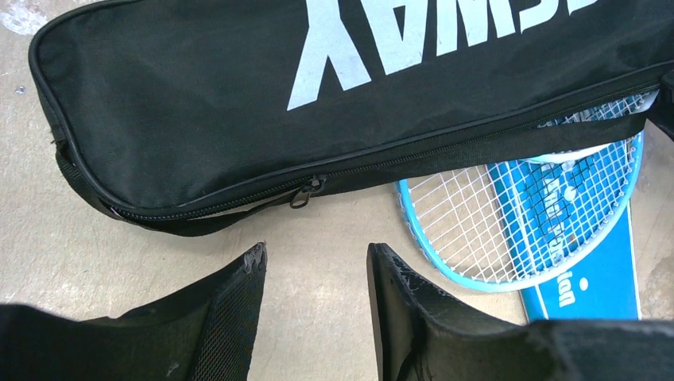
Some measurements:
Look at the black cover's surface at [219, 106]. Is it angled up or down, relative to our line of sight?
up
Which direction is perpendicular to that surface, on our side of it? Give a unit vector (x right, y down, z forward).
x=0.19, y=-0.08, z=-0.98
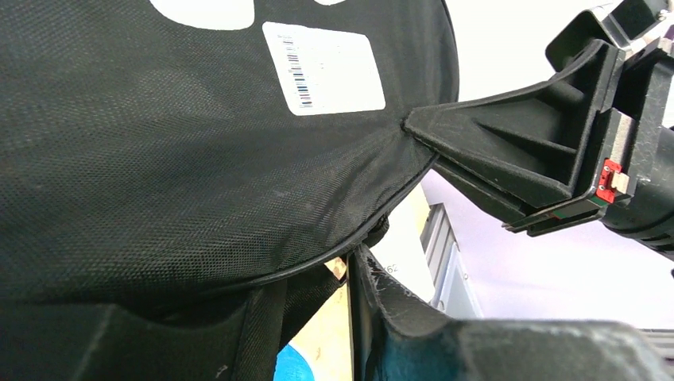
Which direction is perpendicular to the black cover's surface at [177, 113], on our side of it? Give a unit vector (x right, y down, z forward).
x=0.66, y=-0.27, z=-0.70
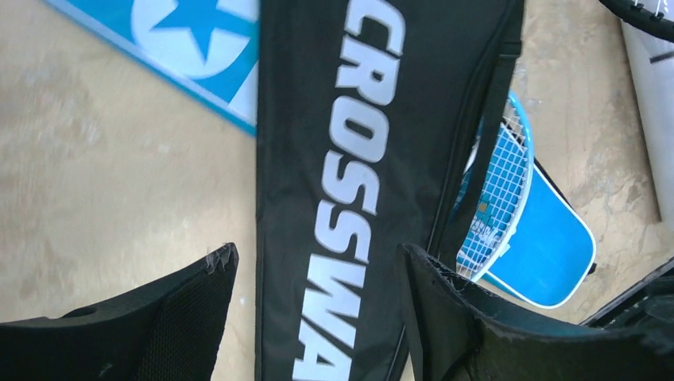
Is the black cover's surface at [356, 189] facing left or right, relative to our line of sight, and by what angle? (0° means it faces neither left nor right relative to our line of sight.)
6 deg right
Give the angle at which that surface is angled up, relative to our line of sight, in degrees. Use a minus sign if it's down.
-1
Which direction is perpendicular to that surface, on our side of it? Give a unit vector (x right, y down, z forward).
x=0.05, y=0.02, z=-1.00
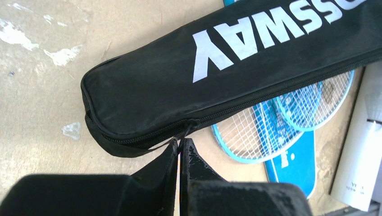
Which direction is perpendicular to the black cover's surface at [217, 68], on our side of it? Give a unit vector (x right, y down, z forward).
x=0.06, y=-0.47, z=-0.88
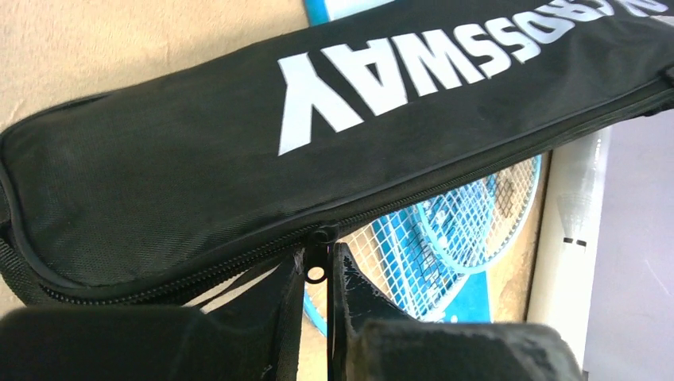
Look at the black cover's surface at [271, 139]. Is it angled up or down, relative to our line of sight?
up
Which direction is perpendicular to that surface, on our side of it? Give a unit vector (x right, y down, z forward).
x=0.20, y=-0.49, z=-0.85
